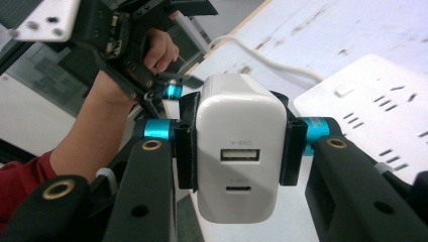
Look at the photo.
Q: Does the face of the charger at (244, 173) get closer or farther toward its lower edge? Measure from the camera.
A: Farther.
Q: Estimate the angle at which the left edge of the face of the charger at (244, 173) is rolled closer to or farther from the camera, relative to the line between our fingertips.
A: Farther from the camera by 2 deg.
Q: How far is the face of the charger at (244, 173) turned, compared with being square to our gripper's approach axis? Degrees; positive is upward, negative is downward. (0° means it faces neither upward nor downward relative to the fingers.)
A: -1
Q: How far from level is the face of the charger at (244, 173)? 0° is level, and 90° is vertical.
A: 71 deg.
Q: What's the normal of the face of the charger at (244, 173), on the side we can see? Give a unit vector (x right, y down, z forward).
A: (-0.02, 0.33, -0.94)
